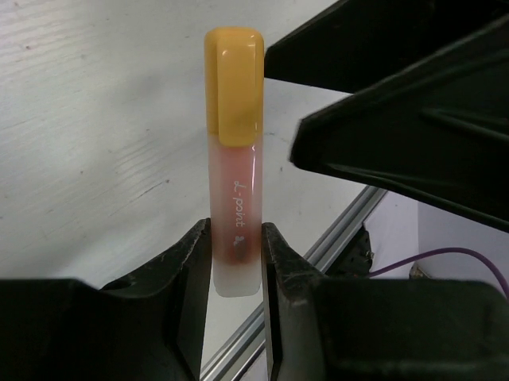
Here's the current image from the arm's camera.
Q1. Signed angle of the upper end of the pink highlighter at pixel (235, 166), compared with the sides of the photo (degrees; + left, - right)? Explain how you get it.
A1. Ends: upper (231, 27); lower (239, 296)
Result: 2

